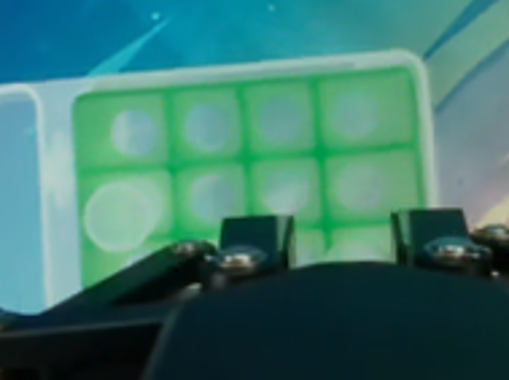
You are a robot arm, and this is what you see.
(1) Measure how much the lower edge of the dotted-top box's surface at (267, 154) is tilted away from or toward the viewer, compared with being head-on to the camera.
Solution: 5° away
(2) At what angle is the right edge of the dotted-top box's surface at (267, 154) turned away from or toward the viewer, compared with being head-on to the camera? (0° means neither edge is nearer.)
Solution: 8° toward
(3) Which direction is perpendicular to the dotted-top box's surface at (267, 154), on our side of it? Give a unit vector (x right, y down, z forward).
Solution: [-0.15, 0.11, -0.98]
